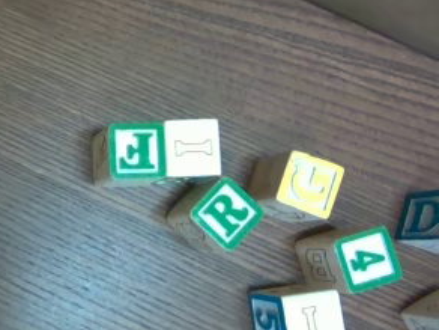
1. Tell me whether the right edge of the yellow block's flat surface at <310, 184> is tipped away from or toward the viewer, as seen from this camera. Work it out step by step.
Normal (right, down, forward): [0.47, -0.18, -0.87]
Result: away from the viewer
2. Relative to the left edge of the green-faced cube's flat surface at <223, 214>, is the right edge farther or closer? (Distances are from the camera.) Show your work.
Normal (right, down, forward): [0.45, -0.16, -0.88]
Result: farther
